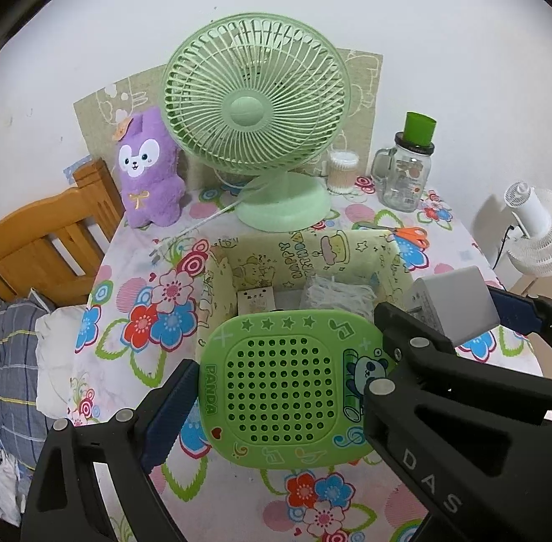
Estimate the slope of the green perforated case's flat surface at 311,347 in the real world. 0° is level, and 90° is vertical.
12 deg.
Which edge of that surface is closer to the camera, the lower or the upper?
The lower edge.
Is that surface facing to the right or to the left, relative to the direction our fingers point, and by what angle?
2 deg to the left.
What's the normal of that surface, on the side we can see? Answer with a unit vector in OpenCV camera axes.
(-0.08, -0.47, -0.88)
